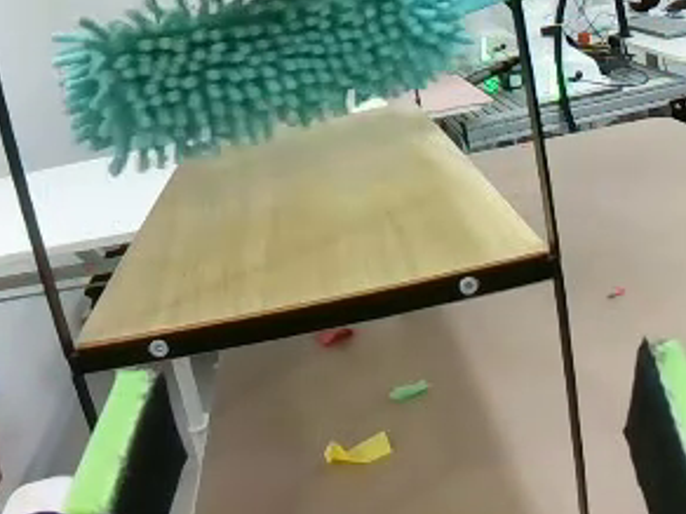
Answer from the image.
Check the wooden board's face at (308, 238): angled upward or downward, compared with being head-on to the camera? up
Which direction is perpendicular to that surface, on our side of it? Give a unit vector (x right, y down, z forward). (-0.19, -0.92, -0.34)
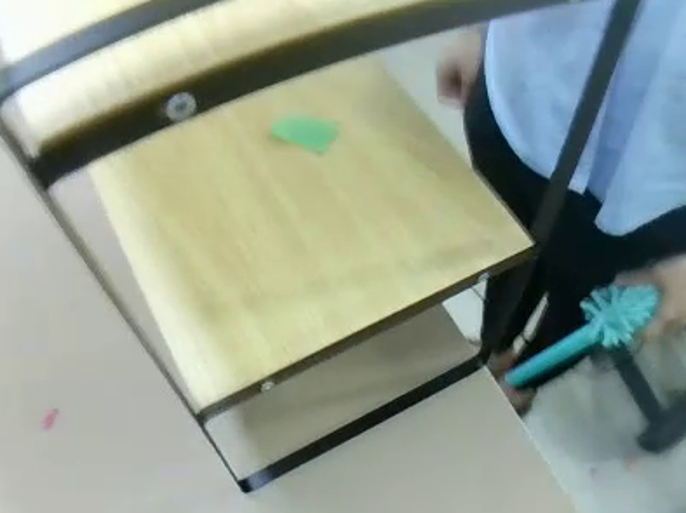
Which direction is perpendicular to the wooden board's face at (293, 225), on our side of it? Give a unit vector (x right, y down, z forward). (0.00, -0.55, -0.83)
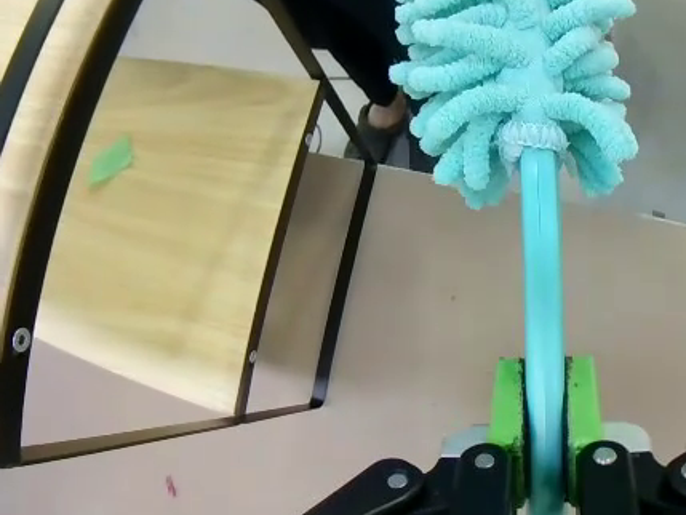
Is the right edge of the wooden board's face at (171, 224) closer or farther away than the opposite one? closer
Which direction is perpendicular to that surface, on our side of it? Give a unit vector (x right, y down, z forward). (-0.25, -0.17, -0.95)
